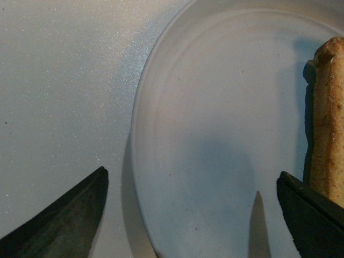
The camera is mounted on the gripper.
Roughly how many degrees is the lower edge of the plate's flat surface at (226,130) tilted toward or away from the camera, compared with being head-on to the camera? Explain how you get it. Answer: Normal (right, down, forward): (0.22, -0.19, -0.96)
Result: Toward the camera by 12°
